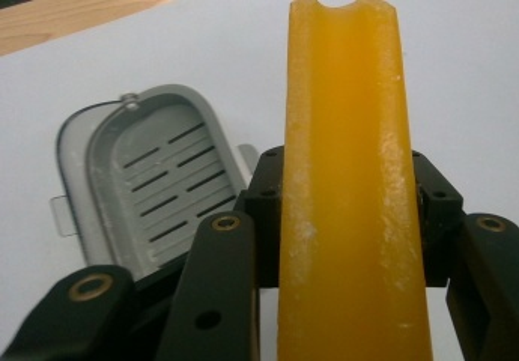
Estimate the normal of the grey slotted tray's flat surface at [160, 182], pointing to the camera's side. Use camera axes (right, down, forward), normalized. [-0.29, -0.17, -0.94]
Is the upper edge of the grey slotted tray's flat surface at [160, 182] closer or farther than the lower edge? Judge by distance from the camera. farther
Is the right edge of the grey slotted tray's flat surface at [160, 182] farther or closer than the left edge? closer
